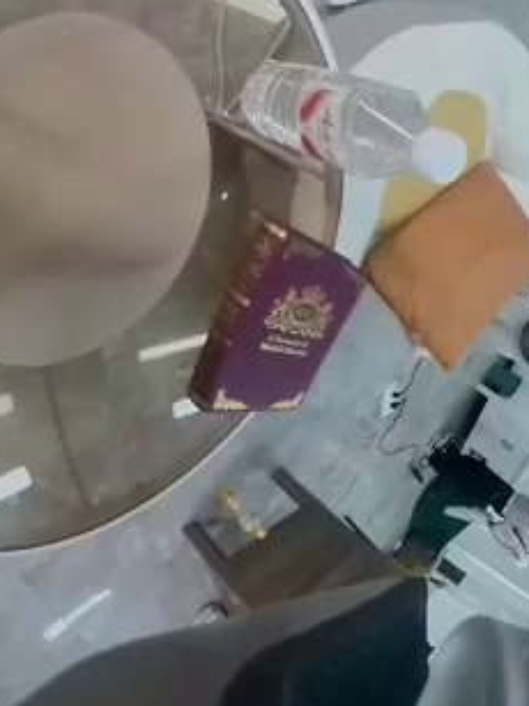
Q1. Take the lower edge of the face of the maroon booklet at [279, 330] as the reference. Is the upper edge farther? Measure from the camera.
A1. nope

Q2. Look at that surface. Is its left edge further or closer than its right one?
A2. closer

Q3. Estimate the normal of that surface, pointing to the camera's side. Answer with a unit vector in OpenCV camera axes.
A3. [0.49, 0.51, -0.71]

